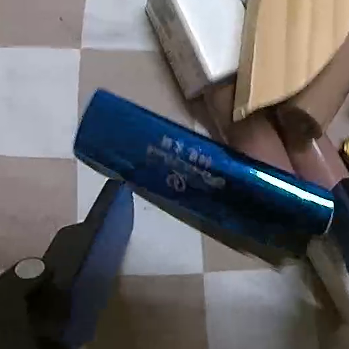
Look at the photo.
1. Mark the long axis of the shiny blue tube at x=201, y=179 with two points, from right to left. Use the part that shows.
x=325, y=232 and x=80, y=119
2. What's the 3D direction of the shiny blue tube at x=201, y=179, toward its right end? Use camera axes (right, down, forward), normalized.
[0.89, 0.42, -0.15]
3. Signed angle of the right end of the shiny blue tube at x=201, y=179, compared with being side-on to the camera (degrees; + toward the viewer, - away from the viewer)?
6
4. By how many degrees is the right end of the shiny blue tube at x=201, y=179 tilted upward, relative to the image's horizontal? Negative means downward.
-25
